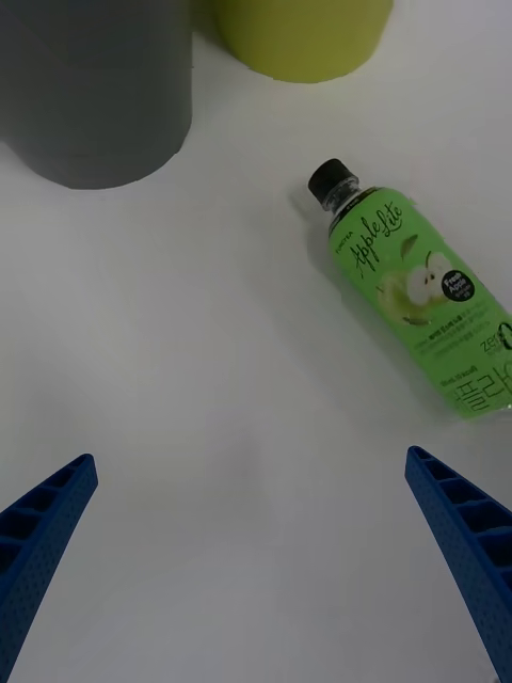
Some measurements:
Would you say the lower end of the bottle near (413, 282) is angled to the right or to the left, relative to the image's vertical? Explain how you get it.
Ends: lower (506, 409); upper (325, 162)
Result: right

